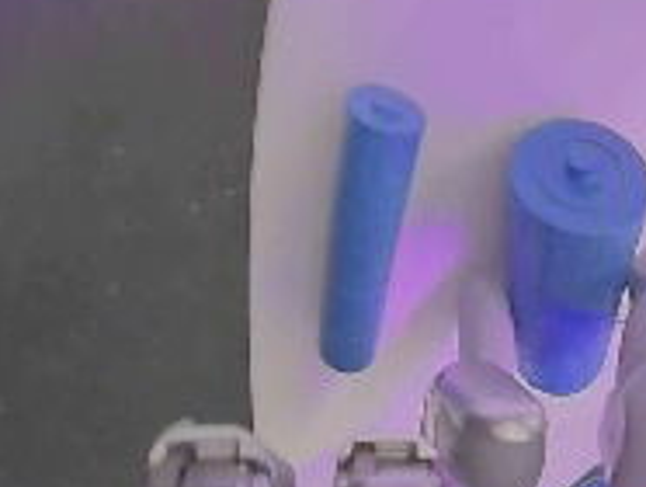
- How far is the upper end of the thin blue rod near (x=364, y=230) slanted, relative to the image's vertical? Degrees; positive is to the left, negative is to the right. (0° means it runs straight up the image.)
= -9
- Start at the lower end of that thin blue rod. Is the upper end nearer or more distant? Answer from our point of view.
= Nearer.
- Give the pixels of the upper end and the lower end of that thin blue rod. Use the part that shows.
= (x=391, y=89) and (x=345, y=371)
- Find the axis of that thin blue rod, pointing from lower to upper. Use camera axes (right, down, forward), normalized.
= [0.09, -0.79, -0.61]
